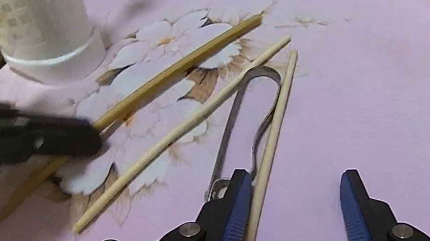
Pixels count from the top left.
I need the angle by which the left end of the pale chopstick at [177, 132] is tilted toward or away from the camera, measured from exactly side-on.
19 degrees toward
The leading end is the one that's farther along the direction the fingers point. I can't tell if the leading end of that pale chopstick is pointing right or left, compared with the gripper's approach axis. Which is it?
right
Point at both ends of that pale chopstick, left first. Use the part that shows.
[74, 231] and [290, 39]
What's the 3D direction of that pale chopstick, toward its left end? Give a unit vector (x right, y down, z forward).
x=-0.69, y=0.62, z=-0.37
